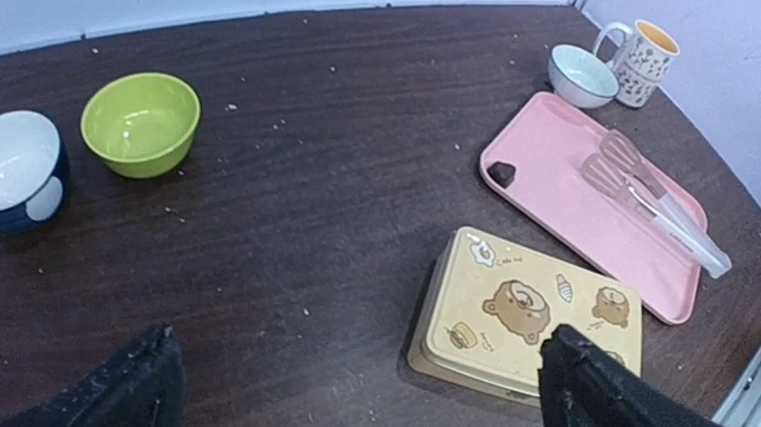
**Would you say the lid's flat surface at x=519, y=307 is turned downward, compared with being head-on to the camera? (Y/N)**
N

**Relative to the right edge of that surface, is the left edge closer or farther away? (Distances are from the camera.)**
closer

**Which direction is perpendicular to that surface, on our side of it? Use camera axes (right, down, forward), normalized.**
(0.21, -0.54, -0.81)

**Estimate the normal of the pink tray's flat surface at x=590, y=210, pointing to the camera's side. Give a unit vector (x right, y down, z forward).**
(0.21, -0.54, -0.82)

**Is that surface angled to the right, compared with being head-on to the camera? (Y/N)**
Y

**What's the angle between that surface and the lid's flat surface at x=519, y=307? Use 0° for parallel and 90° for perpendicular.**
1°

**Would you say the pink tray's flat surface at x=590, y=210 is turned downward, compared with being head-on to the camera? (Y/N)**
N

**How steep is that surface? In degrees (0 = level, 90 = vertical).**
0°

